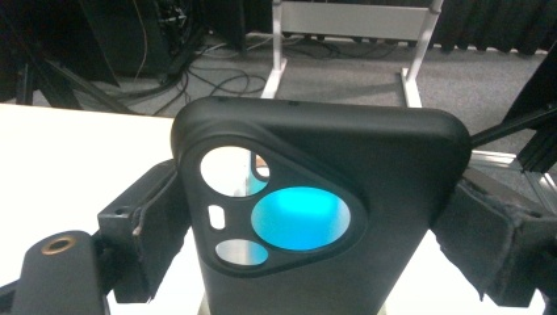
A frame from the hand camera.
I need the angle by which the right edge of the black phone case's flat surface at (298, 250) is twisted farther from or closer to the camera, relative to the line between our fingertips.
2° closer

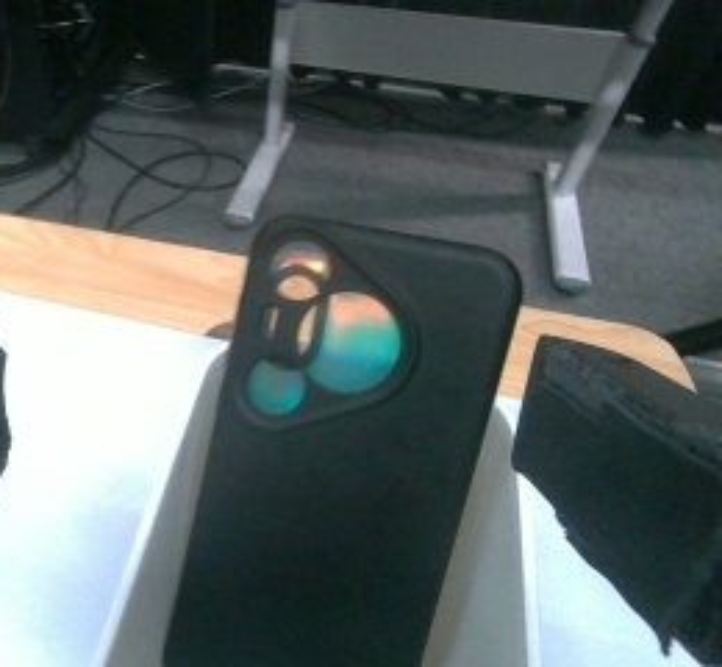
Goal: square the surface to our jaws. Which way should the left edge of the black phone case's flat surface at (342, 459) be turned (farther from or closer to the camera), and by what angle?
turn it 16° closer to the camera

